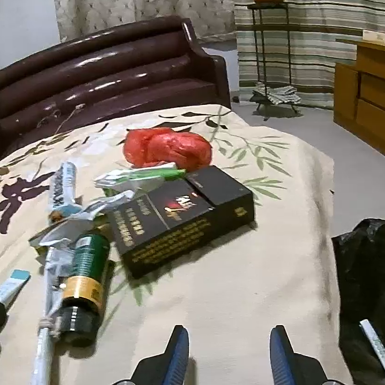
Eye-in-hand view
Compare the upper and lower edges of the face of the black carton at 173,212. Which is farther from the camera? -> Upper.
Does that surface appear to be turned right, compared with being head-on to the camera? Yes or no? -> No.
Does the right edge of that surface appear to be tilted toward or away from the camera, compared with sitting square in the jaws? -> Toward.
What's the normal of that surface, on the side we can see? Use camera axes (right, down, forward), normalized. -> (-0.25, -0.83, -0.50)
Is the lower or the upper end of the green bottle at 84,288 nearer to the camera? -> Lower.
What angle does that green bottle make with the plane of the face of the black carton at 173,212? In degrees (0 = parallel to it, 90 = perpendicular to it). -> 10 deg.
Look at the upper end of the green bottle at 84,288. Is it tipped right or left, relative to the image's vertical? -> Right.
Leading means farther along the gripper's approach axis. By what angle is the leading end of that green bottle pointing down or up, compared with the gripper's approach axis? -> 41 deg up.
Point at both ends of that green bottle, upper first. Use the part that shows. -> 95,230 and 77,346
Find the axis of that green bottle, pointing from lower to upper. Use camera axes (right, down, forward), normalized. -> (-0.03, -0.66, 0.75)
